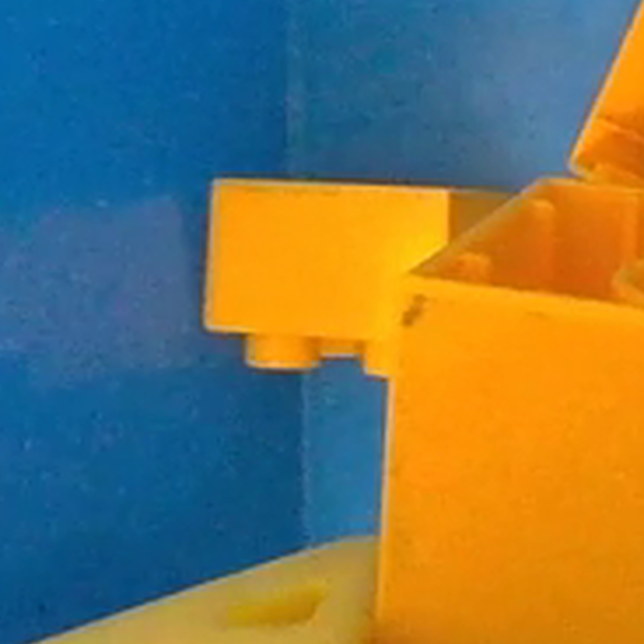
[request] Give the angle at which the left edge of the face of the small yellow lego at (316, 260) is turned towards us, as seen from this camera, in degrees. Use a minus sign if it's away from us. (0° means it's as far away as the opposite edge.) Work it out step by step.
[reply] Normal (right, down, forward): [-0.40, 0.06, -0.92]
Result: -24
